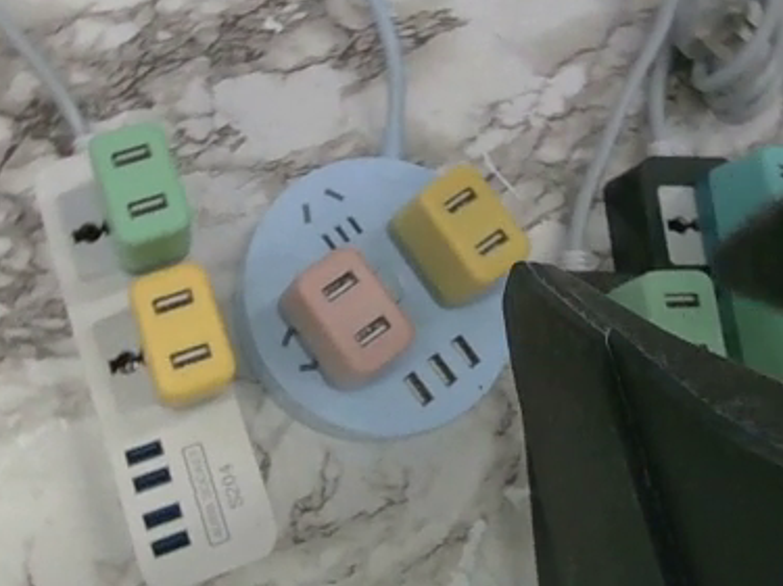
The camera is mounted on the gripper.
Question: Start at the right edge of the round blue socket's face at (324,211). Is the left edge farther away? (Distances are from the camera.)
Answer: Nope

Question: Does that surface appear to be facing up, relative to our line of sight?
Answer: Yep

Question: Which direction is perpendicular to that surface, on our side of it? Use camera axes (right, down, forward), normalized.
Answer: x=0.28, y=-0.19, z=-0.94

